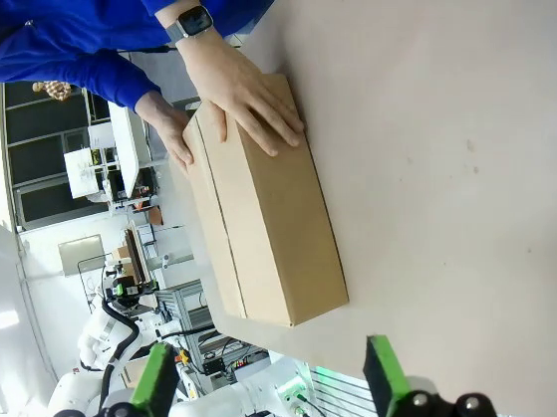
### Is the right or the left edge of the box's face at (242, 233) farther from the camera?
The left edge

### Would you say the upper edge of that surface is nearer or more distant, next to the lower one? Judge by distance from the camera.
Nearer

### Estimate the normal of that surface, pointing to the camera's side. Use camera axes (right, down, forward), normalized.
[-0.83, 0.19, -0.52]

